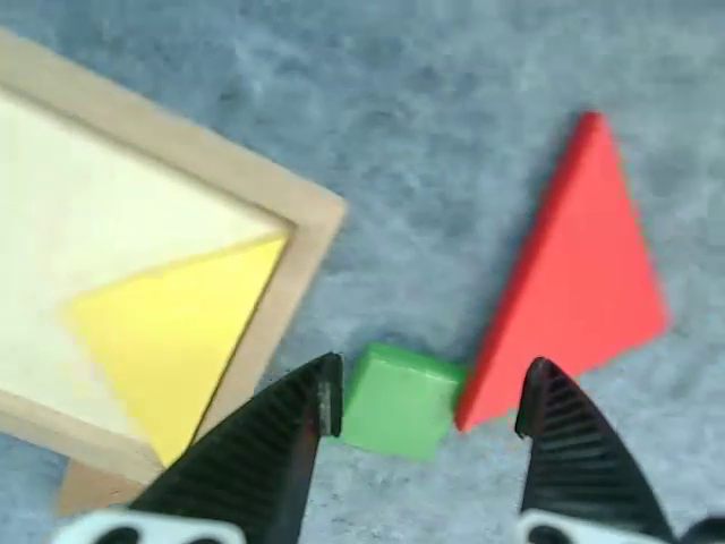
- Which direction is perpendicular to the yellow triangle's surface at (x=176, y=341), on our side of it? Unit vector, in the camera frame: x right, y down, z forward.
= [-0.03, 0.40, -0.92]
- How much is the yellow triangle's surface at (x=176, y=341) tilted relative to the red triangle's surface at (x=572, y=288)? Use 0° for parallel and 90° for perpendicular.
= 6°
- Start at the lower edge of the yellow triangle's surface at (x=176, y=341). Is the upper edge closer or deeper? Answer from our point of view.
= closer
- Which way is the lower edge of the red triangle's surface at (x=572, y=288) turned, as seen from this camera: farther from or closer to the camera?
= farther
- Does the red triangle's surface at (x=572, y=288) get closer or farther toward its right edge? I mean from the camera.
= farther
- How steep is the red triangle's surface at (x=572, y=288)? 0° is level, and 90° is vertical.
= 6°
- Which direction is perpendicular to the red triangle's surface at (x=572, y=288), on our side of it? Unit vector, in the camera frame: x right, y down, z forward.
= [0.08, 0.41, -0.91]
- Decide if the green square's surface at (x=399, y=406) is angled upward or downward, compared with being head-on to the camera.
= down
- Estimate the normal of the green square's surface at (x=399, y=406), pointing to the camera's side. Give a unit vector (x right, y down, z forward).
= [0.03, 0.40, -0.91]
